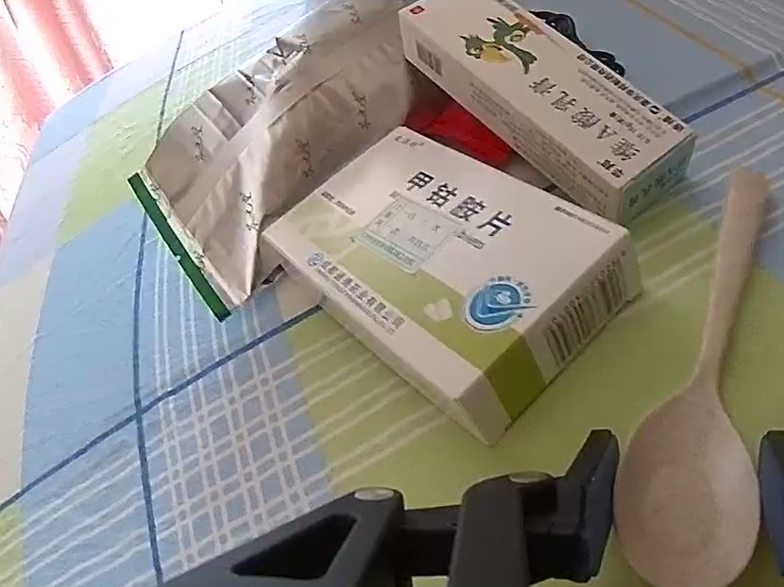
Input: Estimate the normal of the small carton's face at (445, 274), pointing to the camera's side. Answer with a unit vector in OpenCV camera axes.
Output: [-0.38, -0.66, -0.65]
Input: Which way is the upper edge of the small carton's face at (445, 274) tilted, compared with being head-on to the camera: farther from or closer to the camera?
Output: Farther from the camera
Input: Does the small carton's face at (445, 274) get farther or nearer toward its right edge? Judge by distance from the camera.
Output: Nearer
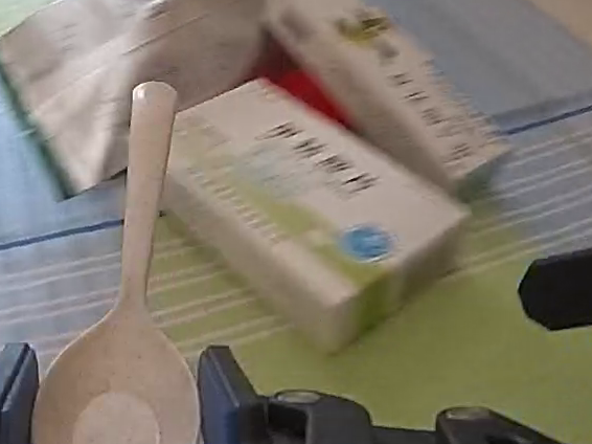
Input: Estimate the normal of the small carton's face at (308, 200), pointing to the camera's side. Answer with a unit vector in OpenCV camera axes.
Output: [0.06, -0.75, -0.66]
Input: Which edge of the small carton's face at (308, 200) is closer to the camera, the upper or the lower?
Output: The lower edge
